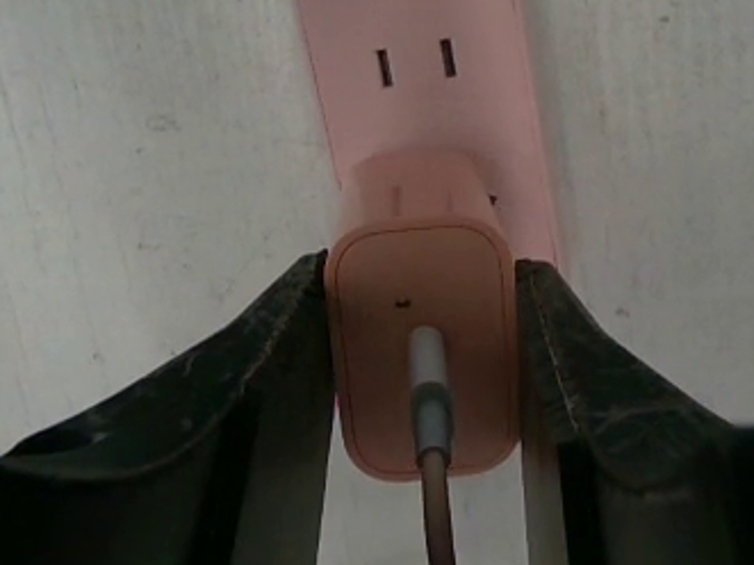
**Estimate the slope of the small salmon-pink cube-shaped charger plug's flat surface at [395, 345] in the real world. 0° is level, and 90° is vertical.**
9 degrees

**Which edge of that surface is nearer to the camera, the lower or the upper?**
upper

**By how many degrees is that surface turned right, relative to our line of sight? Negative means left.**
-5

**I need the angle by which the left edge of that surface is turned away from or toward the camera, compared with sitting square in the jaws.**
0 degrees

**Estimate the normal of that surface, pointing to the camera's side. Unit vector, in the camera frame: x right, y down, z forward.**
x=-0.10, y=0.32, z=-0.94

